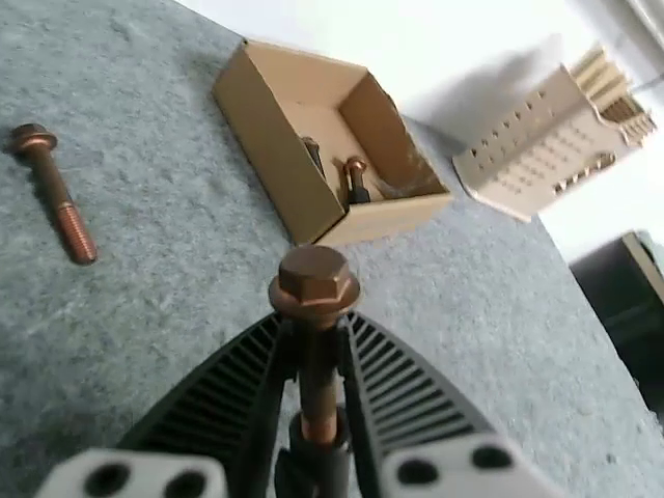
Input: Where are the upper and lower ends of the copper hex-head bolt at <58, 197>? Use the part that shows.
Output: <25, 124> and <88, 263>
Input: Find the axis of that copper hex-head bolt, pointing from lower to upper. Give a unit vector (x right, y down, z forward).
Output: [-0.49, -0.85, 0.20]
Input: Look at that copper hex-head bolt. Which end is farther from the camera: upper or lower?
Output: the upper end
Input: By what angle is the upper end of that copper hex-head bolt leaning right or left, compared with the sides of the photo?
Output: left by 25°
